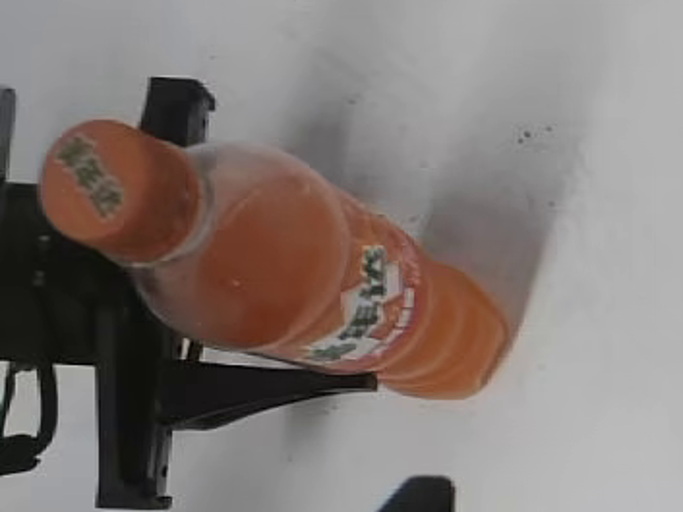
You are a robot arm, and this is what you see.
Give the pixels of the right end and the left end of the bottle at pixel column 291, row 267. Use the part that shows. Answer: column 499, row 357 and column 45, row 160
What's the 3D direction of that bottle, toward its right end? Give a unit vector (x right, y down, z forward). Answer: (0.55, 0.27, 0.79)
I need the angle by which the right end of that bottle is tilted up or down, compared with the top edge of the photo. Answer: 23° down
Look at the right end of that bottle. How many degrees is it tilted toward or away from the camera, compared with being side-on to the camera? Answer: 54° away
